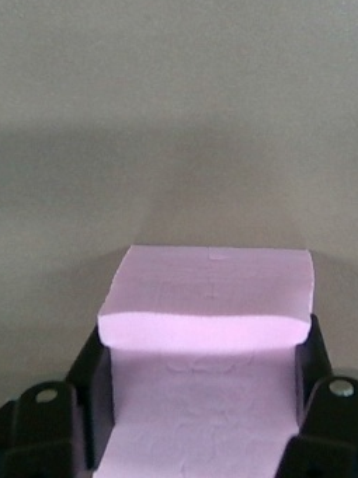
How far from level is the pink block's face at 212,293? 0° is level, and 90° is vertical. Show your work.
Normal (right, down, forward): x=0.01, y=-0.96, z=-0.29
Up: x=-0.14, y=0.30, z=-0.94
Result: 89°
